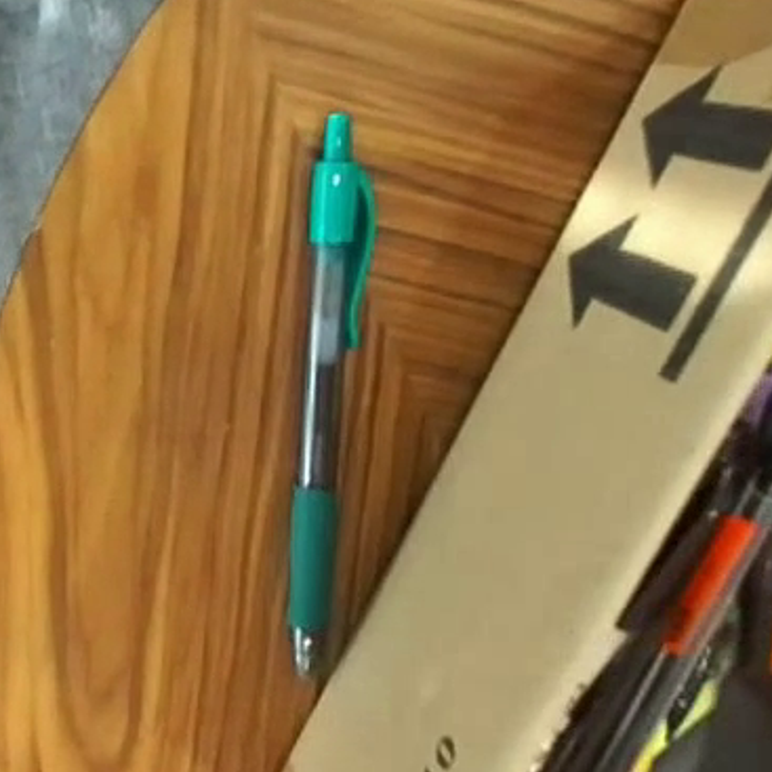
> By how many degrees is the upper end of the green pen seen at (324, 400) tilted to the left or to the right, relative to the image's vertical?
right by 5 degrees
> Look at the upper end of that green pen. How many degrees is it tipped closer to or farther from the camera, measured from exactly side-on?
closer by 14 degrees
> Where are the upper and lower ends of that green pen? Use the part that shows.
(349, 112) and (300, 675)
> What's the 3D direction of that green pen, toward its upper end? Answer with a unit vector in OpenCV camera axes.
(0.08, -0.97, -0.23)
